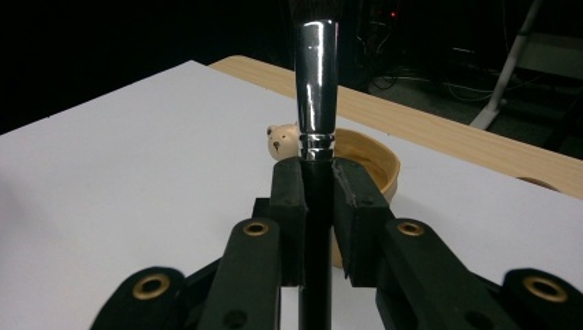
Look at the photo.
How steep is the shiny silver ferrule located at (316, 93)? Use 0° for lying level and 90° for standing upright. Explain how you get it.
Ends: lower (317, 160); upper (316, 21)
Axis, upper to lower (right, down, forward): [0.03, 0.97, 0.23]
Up: [-0.07, -0.75, -0.66]
Result: 62°
